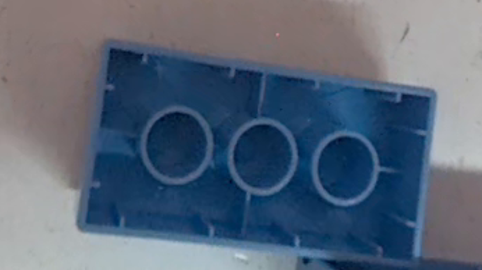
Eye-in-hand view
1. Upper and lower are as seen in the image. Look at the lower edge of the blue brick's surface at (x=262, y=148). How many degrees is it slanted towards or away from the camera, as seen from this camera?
away by 5 degrees
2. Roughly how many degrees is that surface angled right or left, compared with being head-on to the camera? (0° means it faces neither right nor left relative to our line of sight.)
right by 15 degrees
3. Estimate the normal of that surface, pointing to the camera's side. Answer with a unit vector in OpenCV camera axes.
[0.24, 0.08, -0.97]
